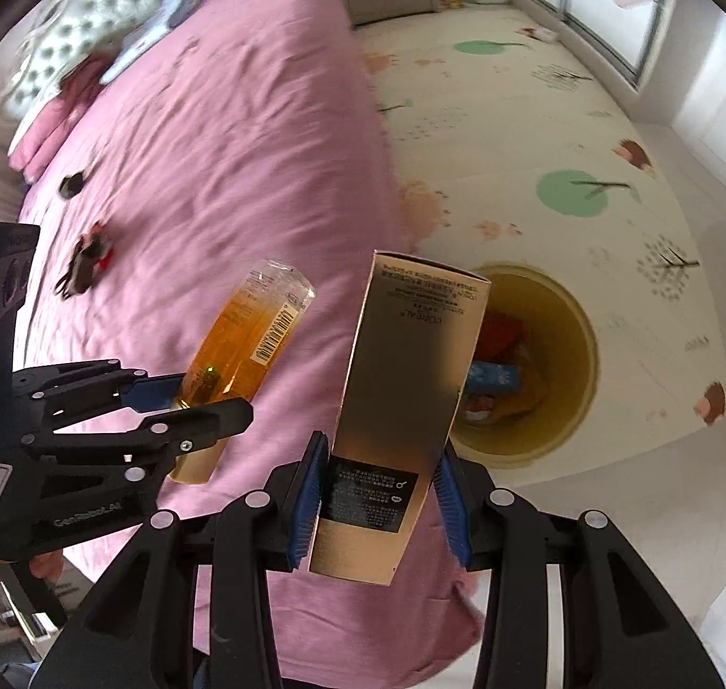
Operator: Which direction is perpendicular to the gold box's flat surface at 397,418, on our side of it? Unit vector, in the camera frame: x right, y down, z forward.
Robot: x=-0.10, y=0.14, z=-0.98
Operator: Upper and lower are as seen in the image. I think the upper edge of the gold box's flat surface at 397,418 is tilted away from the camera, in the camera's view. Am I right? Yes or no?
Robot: no
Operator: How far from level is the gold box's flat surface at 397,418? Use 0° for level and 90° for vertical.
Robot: 19 degrees
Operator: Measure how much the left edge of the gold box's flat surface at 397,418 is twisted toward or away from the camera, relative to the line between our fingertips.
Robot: 4 degrees away
